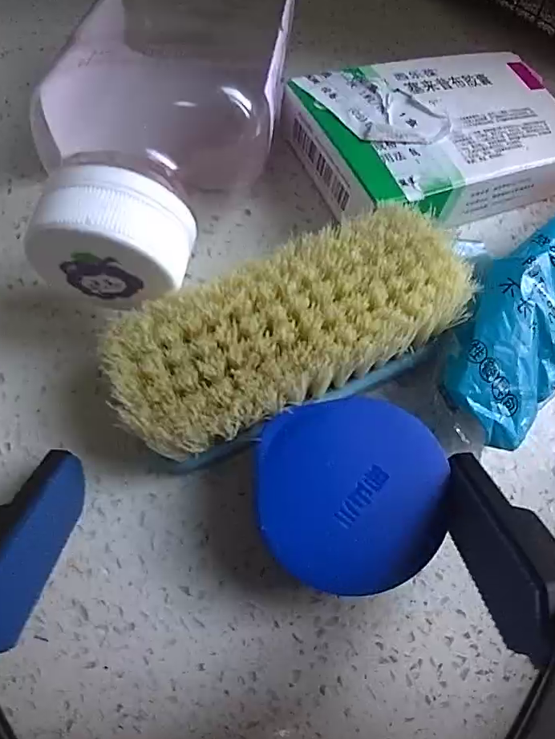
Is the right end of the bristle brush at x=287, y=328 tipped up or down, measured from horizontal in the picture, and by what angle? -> 27 deg up.
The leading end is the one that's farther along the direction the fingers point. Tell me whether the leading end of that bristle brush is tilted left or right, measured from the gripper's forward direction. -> Right.
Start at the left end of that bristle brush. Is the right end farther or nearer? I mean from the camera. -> Farther.
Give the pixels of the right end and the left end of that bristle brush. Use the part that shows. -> x=459, y=240 and x=113, y=414
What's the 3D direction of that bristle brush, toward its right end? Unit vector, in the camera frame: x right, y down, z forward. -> (0.88, -0.45, 0.17)
